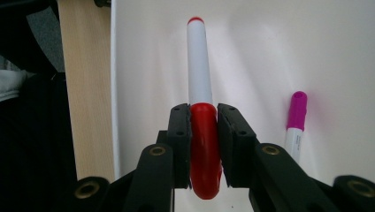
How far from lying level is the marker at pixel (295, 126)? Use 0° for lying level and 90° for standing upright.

1°

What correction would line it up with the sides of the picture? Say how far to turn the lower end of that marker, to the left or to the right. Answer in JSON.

{"turn": "right", "degrees": 8}

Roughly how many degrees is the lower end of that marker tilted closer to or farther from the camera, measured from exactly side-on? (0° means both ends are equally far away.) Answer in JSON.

{"direction": "closer", "degrees": 16}

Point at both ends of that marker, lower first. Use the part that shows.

(290, 161) and (300, 91)

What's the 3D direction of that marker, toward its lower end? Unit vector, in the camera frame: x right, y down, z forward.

x=-0.28, y=0.92, z=-0.26

